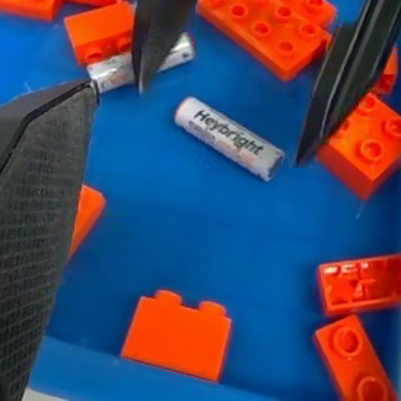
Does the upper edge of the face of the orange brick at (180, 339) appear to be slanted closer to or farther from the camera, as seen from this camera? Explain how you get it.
Normal (right, down, forward): [0.00, -0.45, -0.89]
Result: farther
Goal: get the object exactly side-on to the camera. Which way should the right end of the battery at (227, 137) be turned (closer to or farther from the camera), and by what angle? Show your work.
Ends: right (277, 168); left (178, 107)
Axis, left to right (right, down, forward): [0.80, 0.54, -0.28]
Result: turn it 17 degrees farther from the camera
